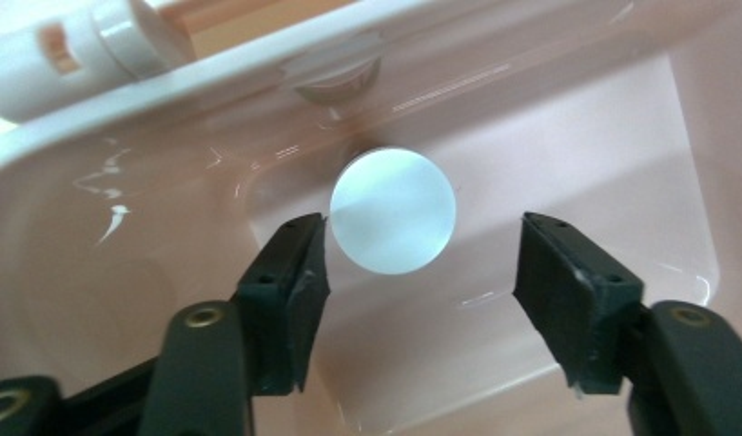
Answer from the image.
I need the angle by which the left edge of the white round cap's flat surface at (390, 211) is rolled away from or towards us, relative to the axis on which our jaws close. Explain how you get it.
Normal (right, down, forward): (0.02, 0.12, -0.99)
Line between the fingertips: (1.00, 0.00, -0.03)
Result: 3 deg towards
